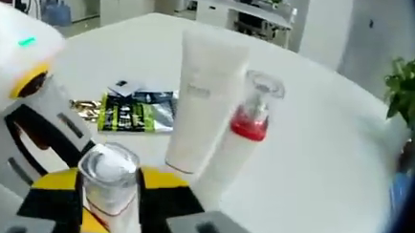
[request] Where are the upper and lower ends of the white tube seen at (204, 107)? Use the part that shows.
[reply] (220, 33) and (180, 177)
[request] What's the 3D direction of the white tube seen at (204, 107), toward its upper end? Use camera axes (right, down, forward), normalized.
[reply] x=0.25, y=-0.81, z=-0.53
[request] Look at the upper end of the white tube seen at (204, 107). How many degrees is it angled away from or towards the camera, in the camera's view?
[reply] 35° towards
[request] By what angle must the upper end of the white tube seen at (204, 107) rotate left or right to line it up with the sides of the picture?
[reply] turn it 16° left
